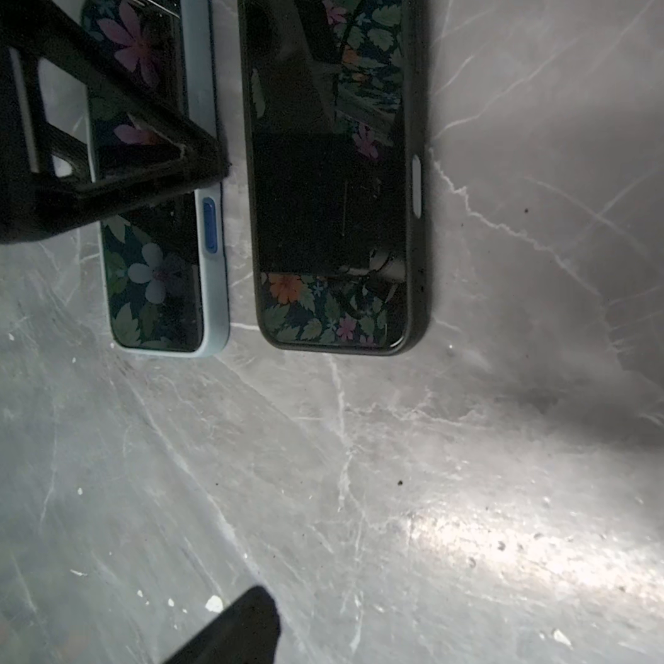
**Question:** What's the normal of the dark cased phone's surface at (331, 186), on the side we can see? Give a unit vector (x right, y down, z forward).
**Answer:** x=-0.64, y=0.05, z=-0.76

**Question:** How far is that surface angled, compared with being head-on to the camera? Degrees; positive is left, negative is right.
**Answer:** 40

